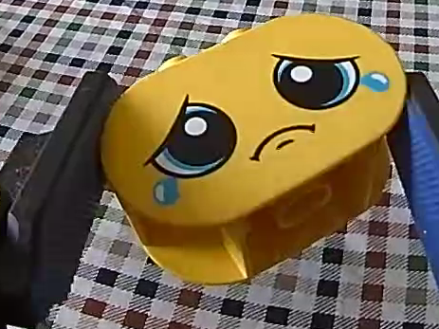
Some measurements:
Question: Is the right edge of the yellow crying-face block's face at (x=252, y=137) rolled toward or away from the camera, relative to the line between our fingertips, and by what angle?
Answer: Toward by 5 deg

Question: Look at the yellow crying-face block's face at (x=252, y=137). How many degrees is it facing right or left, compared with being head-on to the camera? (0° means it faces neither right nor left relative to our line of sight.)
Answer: Left by 5 deg

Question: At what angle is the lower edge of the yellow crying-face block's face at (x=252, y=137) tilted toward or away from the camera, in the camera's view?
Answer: Toward by 34 deg

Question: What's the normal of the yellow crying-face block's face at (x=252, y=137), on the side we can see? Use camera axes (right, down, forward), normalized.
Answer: (-0.12, -0.52, -0.85)

